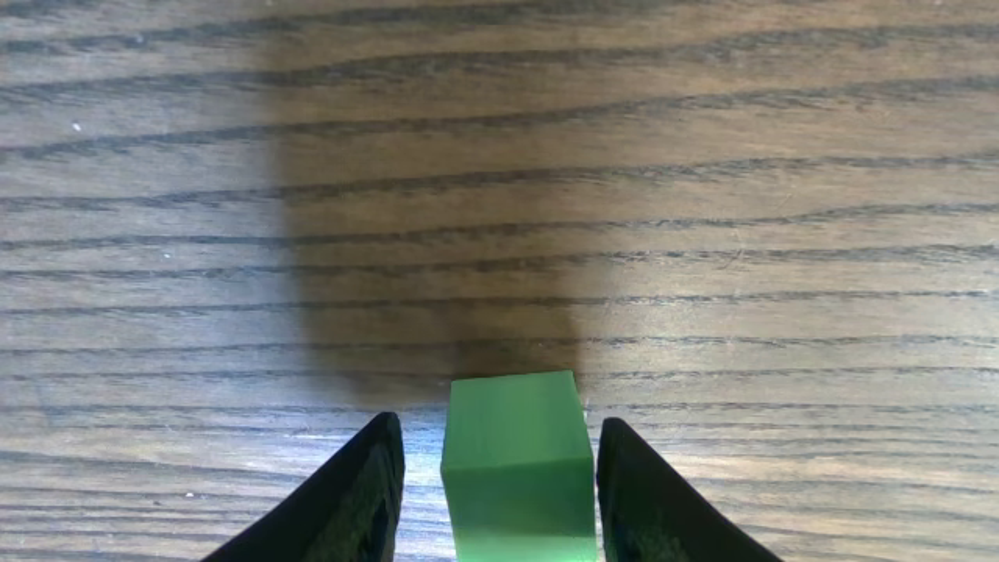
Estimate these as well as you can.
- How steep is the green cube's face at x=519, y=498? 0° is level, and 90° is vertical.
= 10 deg
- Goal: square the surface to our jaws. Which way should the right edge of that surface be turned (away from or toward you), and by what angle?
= Turn it toward me by 5 deg
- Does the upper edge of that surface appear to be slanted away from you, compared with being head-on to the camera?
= No
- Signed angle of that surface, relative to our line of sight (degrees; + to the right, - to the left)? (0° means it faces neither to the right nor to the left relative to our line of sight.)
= 3
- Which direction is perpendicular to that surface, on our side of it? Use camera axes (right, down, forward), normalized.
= x=0.01, y=0.21, z=-0.98
